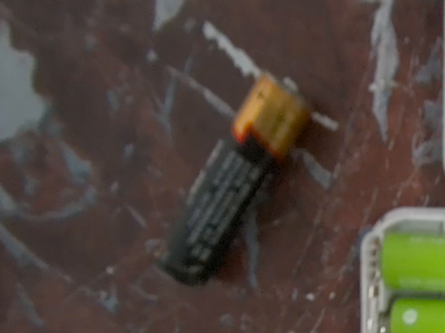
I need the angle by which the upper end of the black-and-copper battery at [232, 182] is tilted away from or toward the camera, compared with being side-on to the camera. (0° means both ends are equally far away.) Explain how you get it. Ends: upper [287, 86]; lower [177, 280]
Axis, lower to upper (right, down, forward): x=0.48, y=-0.84, z=-0.23
Result: toward by 15°
